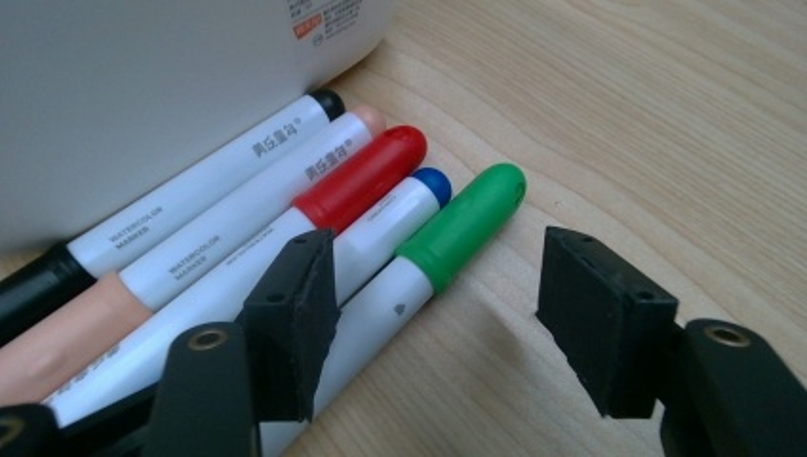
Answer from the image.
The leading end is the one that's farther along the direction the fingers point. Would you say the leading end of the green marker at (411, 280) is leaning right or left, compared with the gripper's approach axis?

right

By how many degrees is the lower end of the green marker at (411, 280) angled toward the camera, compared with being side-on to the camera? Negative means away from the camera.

17

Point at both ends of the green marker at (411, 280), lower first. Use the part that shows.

(300, 399) and (516, 168)

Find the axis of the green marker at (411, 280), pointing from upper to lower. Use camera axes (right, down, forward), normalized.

[-0.67, 0.67, -0.33]

